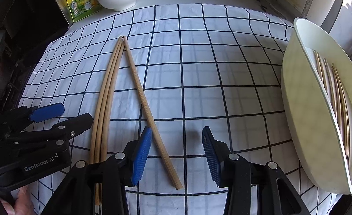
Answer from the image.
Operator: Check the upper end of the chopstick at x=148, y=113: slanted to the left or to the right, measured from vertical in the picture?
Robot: left
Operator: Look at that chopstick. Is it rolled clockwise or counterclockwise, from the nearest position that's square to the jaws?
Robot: CCW
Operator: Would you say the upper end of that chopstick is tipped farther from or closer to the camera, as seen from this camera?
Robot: farther
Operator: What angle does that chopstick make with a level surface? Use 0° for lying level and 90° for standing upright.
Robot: 1 degree
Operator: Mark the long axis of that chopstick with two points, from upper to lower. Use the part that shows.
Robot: x=124, y=36 and x=179, y=188
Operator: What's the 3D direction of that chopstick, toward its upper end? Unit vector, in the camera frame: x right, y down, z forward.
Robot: (-0.40, -0.83, 0.39)
